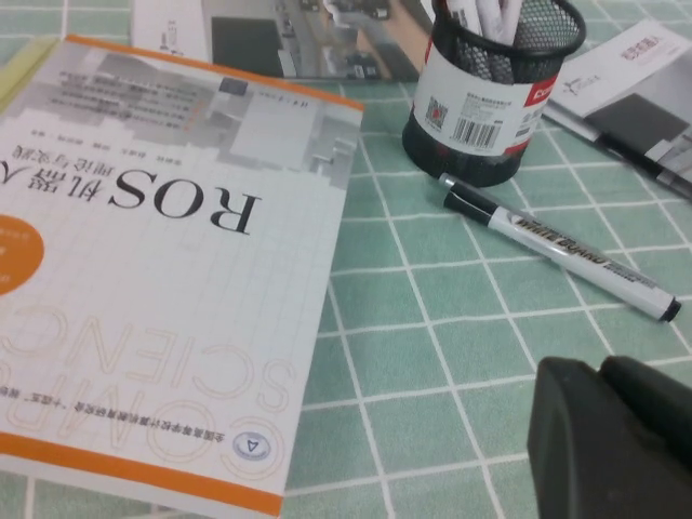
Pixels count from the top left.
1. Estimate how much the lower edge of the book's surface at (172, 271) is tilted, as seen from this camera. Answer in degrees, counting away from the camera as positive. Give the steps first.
Normal (right, down, forward): [0.18, -0.65, -0.74]
Result: -40
